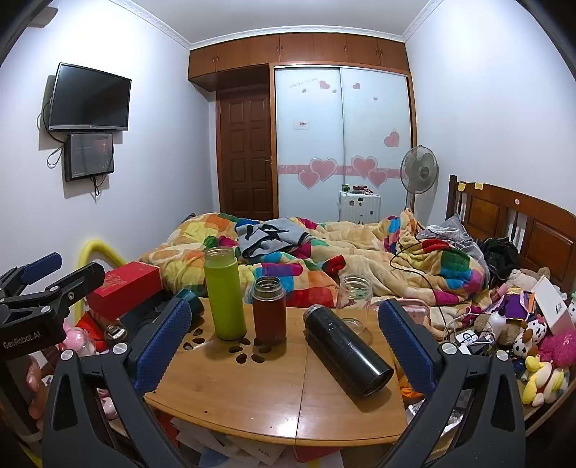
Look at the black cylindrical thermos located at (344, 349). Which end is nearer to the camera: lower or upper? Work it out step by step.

Ends: upper (306, 309); lower (382, 387)
Axis, lower to upper (right, down, forward): [-0.40, -0.24, 0.88]
Result: lower

